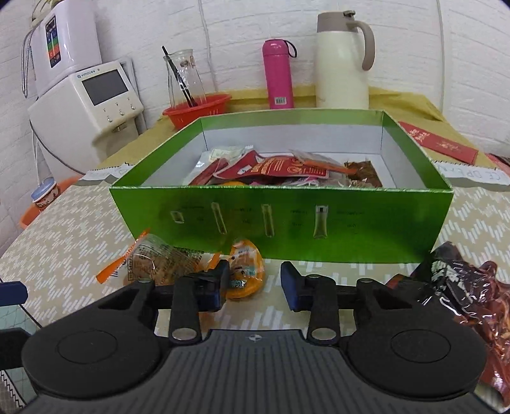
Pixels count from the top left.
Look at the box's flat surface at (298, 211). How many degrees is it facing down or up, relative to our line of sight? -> 38° down
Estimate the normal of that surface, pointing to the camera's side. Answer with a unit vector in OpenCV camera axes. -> [-0.24, 0.60, -0.76]
